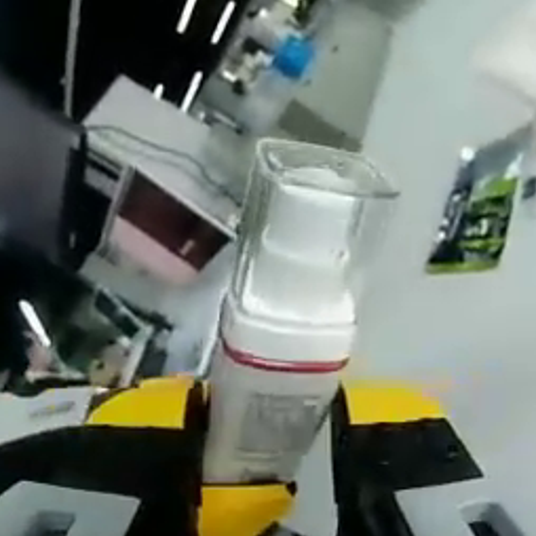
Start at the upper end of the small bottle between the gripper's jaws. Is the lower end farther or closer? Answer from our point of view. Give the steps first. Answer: Ends: lower 246,491; upper 325,148
Axis, upper to lower (right, down, forward): (-0.17, 0.89, 0.42)
Result: Farther.
